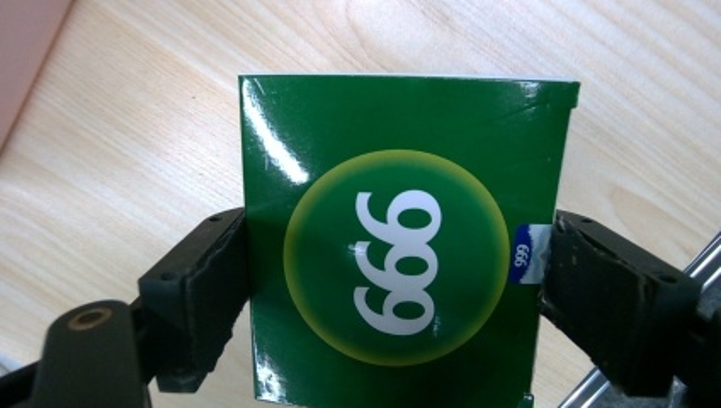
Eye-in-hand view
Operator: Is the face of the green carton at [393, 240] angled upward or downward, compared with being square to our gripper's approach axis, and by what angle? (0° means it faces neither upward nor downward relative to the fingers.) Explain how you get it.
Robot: Normal (right, down, forward): x=-0.09, y=0.21, z=-0.97
Fingers: x=-0.01, y=-0.29, z=0.96
Result: 5° up
